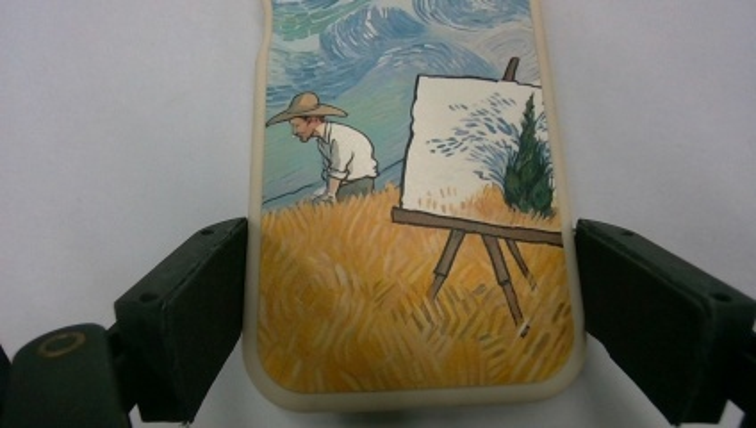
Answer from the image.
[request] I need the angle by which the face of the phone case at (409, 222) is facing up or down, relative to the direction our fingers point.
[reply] 30 degrees up
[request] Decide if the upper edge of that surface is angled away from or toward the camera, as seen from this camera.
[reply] away
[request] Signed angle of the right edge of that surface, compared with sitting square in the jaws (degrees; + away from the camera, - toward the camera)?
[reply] -1
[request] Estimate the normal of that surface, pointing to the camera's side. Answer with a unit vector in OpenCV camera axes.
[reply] [-0.01, -0.21, -0.98]
